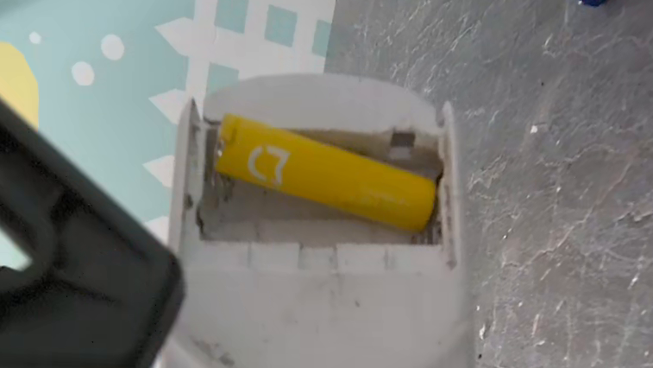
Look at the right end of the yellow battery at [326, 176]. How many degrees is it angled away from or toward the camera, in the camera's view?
4 degrees toward
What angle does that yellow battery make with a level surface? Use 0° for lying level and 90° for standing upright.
72 degrees
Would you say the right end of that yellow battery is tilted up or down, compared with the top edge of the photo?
Down
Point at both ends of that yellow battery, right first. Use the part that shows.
[432, 213] and [217, 138]
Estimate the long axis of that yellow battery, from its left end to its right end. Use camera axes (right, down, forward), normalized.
x=0.95, y=0.30, z=-0.06
